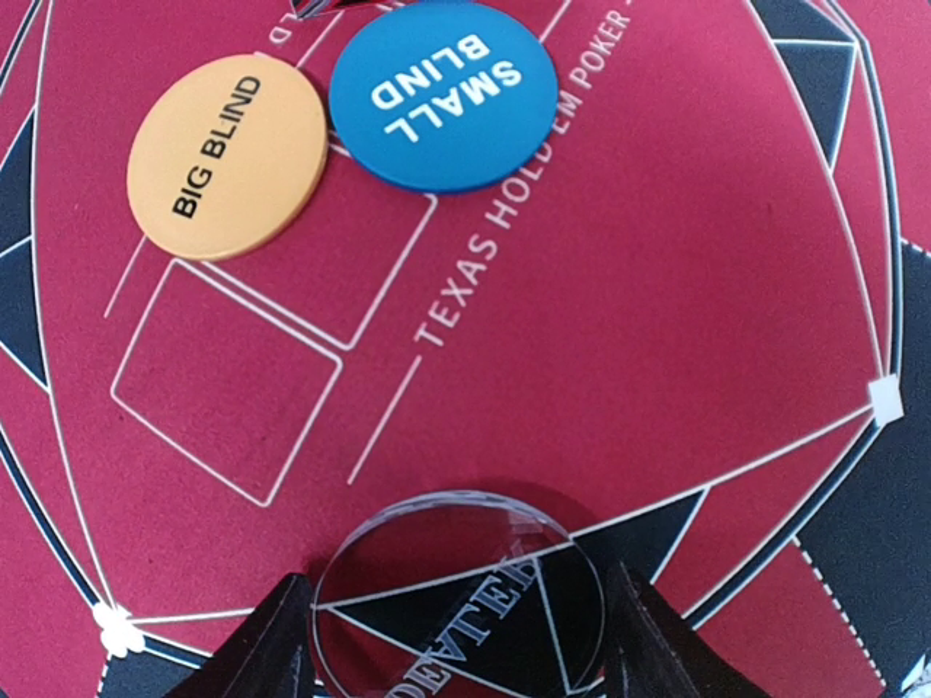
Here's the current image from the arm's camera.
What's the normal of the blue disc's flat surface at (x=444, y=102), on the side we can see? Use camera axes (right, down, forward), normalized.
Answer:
x=0.04, y=-0.03, z=-1.00
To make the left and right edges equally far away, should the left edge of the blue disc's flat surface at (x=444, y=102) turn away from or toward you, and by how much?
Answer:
0°
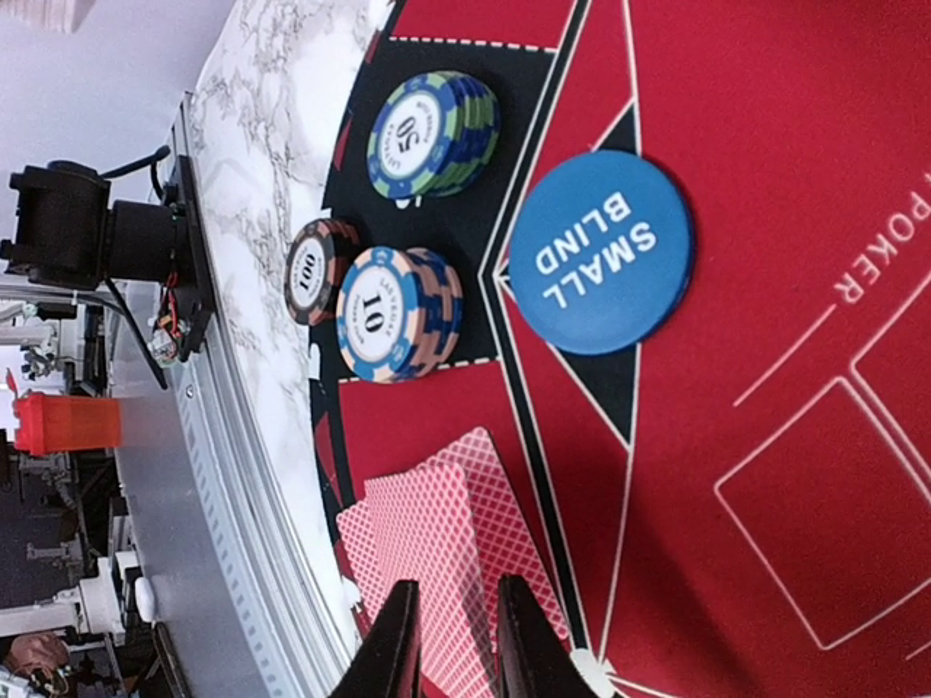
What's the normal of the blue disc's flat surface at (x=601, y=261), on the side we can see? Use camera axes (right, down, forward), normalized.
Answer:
x=-0.67, y=-0.03, z=-0.74
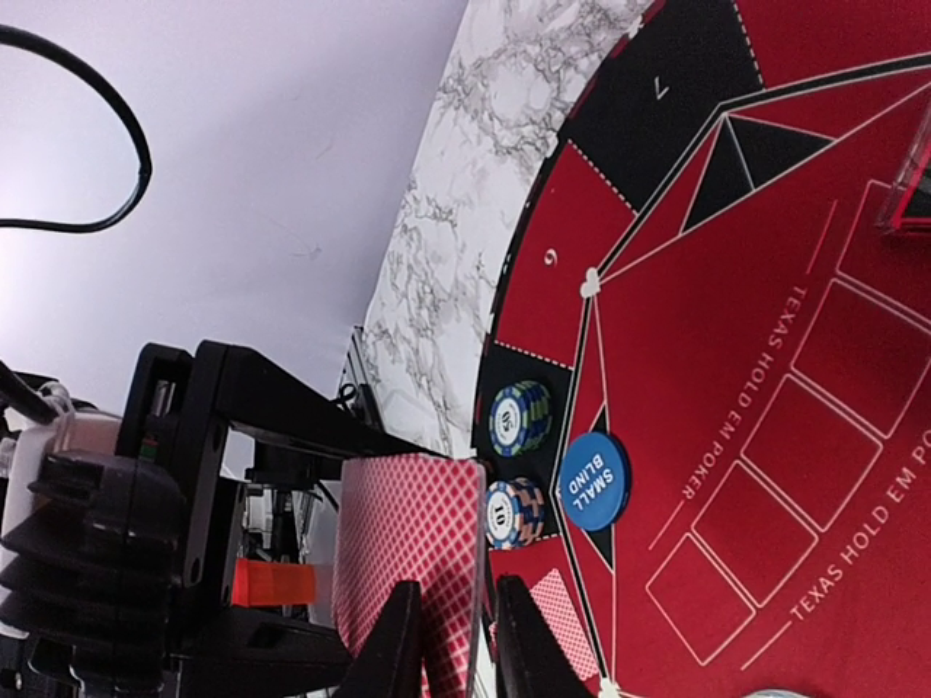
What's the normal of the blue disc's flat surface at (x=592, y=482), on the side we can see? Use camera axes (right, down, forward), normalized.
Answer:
x=-0.88, y=-0.13, z=-0.46
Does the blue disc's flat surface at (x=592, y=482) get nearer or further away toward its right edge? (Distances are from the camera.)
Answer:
nearer
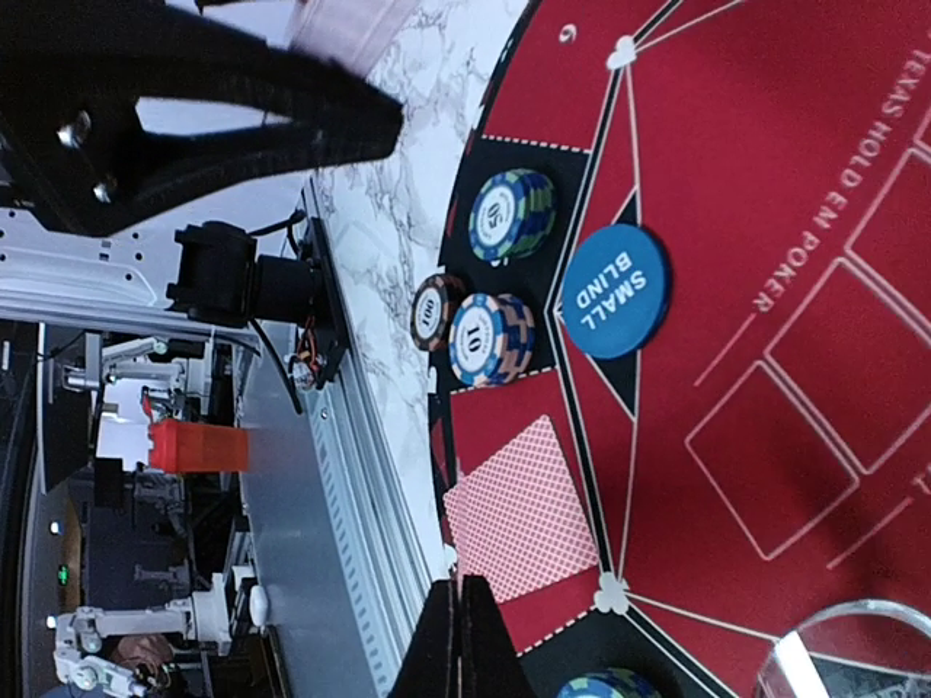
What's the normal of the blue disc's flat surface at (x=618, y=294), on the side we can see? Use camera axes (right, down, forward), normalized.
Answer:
x=-0.82, y=-0.10, z=-0.56
